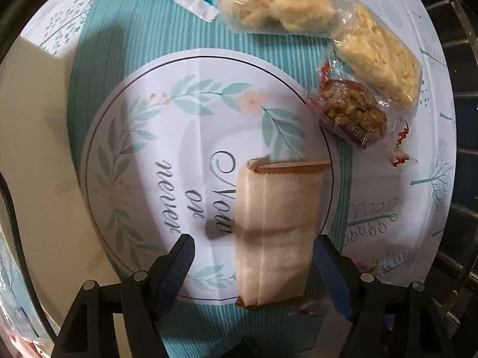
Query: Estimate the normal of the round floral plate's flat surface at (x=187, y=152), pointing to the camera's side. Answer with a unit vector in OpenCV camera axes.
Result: [0.07, 0.19, -0.98]
